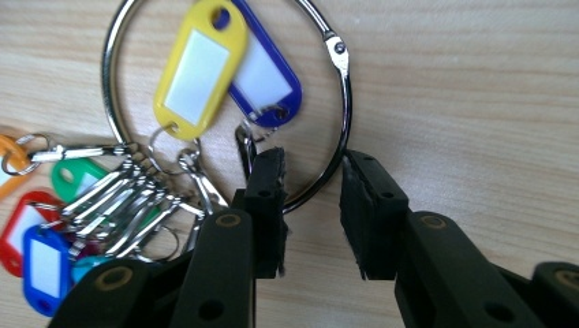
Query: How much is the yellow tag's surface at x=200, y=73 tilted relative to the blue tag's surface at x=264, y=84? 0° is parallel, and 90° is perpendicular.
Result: 2°.
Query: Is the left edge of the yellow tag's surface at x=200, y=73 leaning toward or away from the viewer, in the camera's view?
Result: Away from the viewer.
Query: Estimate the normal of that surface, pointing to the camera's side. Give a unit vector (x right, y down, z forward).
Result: x=-0.09, y=0.35, z=-0.93
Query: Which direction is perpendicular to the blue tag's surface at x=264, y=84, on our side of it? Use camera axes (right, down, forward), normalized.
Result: x=-0.11, y=0.32, z=-0.94
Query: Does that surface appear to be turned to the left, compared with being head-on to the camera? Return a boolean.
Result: True
